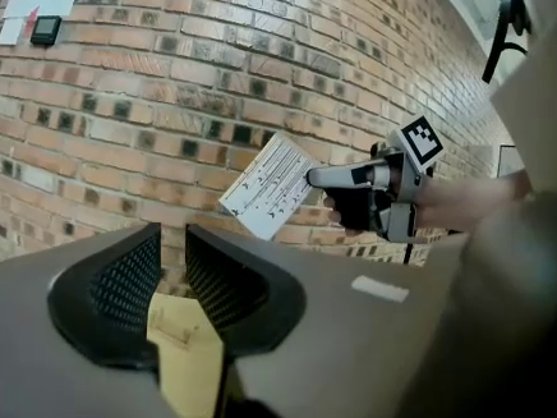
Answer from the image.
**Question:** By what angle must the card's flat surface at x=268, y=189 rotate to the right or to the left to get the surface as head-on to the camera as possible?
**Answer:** Turn it to the left by 6°.

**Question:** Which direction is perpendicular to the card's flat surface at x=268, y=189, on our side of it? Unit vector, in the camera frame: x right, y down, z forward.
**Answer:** [0.15, 0.10, -0.98]

